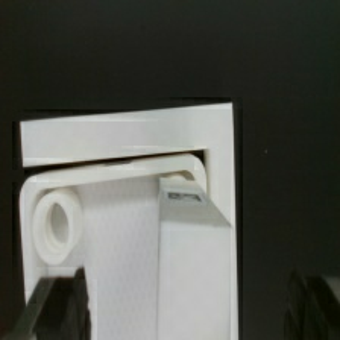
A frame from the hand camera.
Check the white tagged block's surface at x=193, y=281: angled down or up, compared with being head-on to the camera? Down
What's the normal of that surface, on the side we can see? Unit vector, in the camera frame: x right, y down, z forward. (0.05, 0.08, -1.00)
